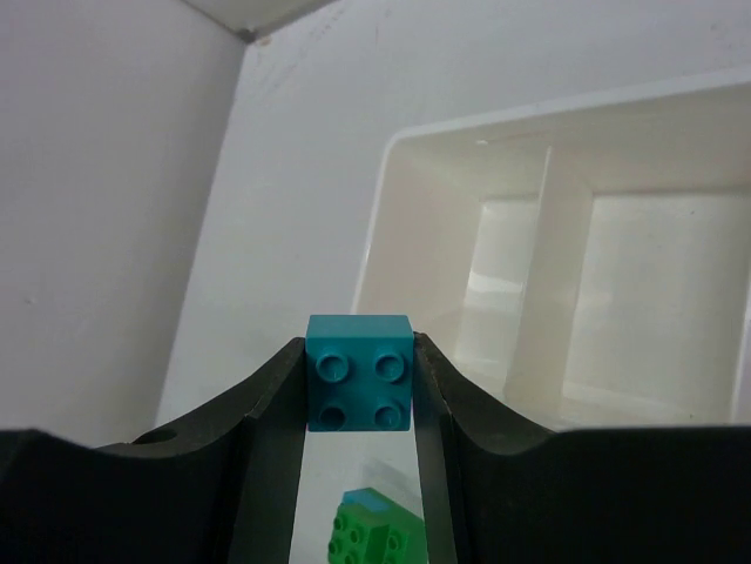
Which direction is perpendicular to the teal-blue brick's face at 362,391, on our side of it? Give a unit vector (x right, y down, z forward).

[0.04, 0.19, -0.98]

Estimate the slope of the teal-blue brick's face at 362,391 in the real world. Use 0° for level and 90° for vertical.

52°

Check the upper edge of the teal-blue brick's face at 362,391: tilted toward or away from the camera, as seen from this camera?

toward the camera

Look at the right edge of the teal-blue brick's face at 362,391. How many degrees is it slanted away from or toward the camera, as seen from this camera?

away from the camera by 1°

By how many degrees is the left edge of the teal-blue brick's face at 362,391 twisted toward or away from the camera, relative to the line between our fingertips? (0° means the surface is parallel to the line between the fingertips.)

toward the camera by 3°

